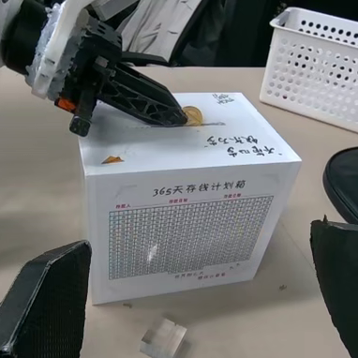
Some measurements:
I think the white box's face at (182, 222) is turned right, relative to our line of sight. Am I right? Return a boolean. True
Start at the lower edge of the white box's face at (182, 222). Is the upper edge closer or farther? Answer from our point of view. Closer.
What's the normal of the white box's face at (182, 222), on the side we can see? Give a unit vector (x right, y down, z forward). x=0.29, y=0.51, z=-0.81
